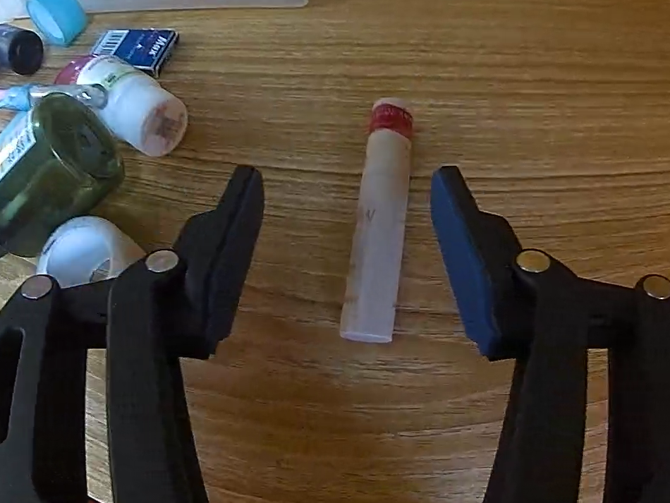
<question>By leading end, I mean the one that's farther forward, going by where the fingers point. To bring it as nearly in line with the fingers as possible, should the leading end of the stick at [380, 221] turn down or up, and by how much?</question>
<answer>Turn it down by 36°.</answer>
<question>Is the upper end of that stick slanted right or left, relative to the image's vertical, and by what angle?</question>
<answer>Right by 7°.</answer>
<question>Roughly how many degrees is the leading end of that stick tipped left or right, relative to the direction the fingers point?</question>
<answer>Right by 10°.</answer>
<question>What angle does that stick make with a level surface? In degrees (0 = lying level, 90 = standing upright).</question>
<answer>3°.</answer>
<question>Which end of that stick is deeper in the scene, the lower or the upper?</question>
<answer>The upper end.</answer>
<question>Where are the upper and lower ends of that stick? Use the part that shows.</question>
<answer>[393, 98] and [365, 342]</answer>
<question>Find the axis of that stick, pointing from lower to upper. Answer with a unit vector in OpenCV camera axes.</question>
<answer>x=0.15, y=-0.95, z=0.27</answer>
